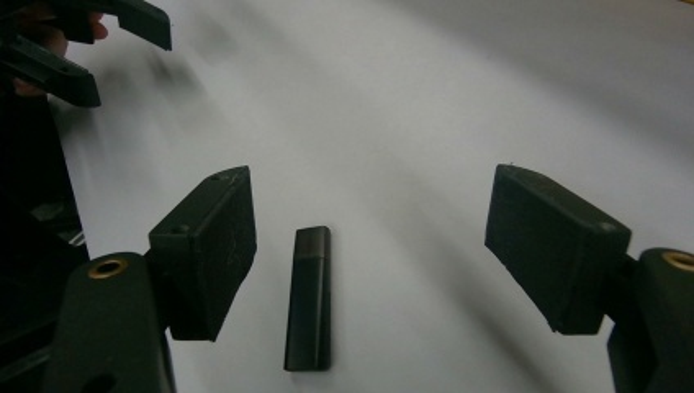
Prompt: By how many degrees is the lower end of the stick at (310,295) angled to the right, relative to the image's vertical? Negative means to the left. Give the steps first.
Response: Ends: lower (305,371); upper (314,226)
Result: -3

